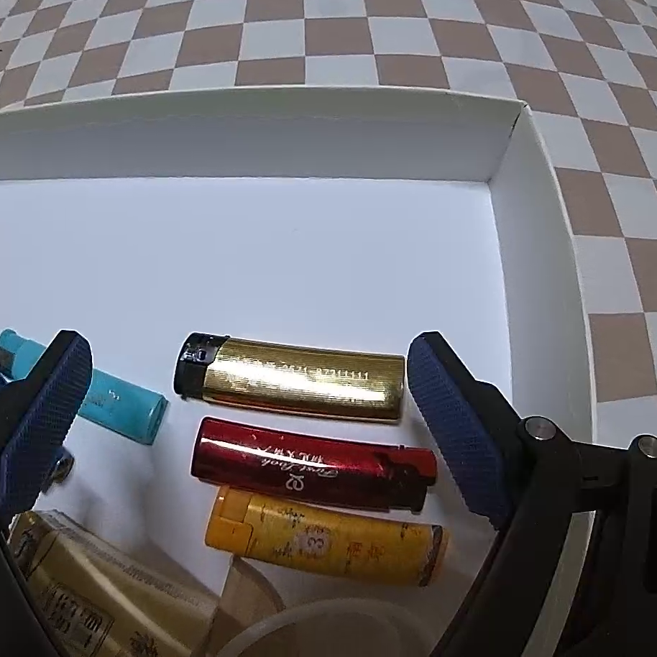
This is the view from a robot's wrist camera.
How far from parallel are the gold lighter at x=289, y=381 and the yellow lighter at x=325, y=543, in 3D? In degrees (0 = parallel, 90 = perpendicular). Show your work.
Ends: right x=402, y=391; left x=176, y=363
Axis, left to right (right, down, forward): x=0.99, y=0.10, z=-0.01
Other ends: right x=443, y=560; left x=211, y=512
Other axis, left to right: x=0.98, y=0.22, z=-0.05
Result: 7°
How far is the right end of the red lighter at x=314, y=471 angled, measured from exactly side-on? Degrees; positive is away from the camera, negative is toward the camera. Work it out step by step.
Ends: right x=435, y=483; left x=194, y=447
Axis, left to right (right, down, forward): x=0.99, y=0.13, z=-0.03
Result: 0
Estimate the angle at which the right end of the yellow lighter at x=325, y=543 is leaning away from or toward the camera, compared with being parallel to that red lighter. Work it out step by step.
Ends: right x=443, y=560; left x=211, y=512
Axis, left to right (right, down, forward): x=0.98, y=0.22, z=-0.05
Other ends: right x=435, y=483; left x=194, y=447
Other axis, left to right: x=0.99, y=0.13, z=-0.03
Result: 1° away
